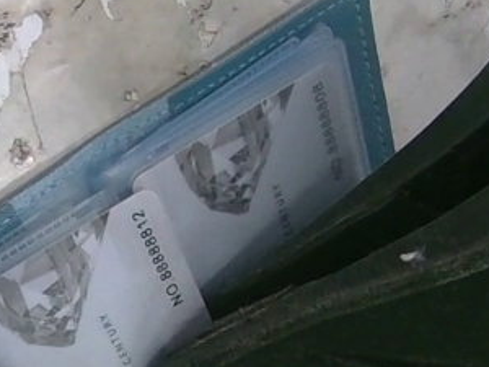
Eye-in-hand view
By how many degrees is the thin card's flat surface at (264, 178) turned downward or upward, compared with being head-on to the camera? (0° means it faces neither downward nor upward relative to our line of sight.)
4 degrees down.

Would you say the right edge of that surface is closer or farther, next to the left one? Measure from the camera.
Farther.

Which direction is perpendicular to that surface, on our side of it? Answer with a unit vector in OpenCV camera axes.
x=0.66, y=0.05, z=-0.75

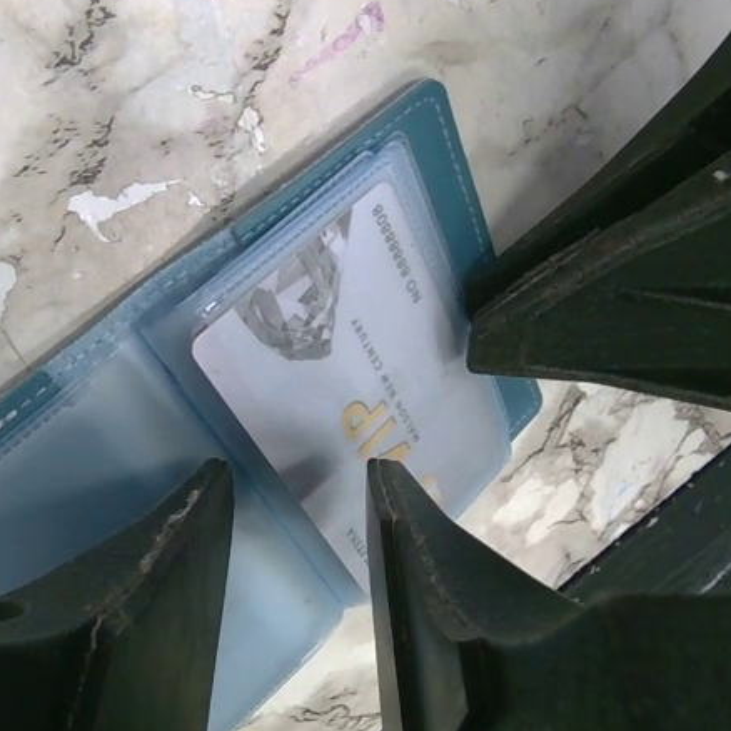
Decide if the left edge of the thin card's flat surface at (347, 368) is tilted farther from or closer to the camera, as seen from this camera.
Closer.

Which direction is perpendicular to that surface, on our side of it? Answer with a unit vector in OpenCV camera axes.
x=0.61, y=0.25, z=-0.75

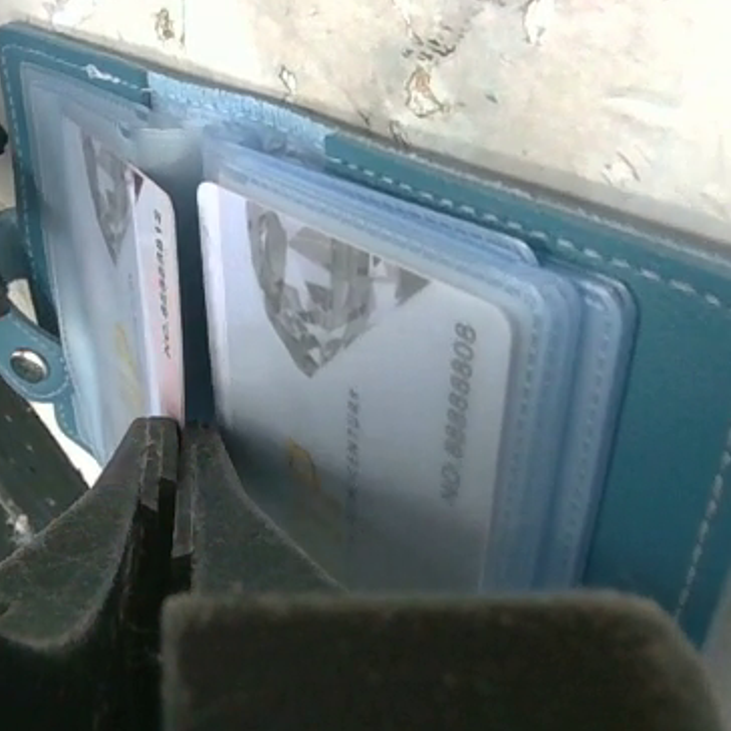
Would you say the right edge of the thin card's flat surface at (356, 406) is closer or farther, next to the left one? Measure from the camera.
Closer.

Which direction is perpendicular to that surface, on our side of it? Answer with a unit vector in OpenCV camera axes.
x=-0.67, y=0.36, z=-0.65

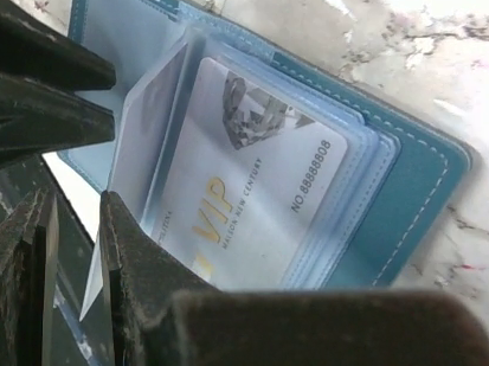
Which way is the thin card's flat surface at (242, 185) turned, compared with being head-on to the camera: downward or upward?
Down.

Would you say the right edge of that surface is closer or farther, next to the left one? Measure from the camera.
Closer.

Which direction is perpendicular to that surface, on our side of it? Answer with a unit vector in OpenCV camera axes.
x=-0.61, y=0.28, z=-0.74

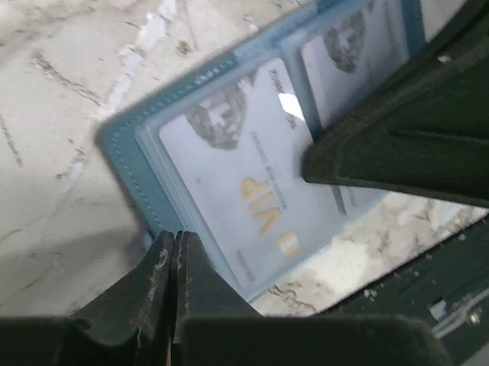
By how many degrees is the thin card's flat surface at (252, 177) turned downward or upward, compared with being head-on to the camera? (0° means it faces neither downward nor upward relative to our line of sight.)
18 degrees down.

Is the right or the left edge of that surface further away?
Right.

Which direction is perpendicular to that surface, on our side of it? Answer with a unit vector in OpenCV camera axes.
x=0.56, y=0.27, z=-0.79

